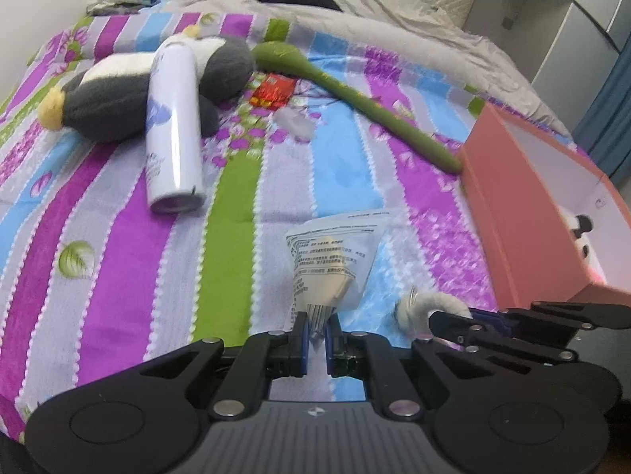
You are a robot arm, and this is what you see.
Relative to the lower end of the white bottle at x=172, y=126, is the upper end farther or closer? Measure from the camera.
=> farther
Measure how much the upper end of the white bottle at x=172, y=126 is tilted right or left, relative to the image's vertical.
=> 0°
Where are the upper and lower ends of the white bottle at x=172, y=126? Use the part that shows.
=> x=176, y=41 and x=177, y=212
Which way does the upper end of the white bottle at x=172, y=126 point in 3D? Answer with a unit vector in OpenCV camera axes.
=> [-0.22, -0.96, 0.18]
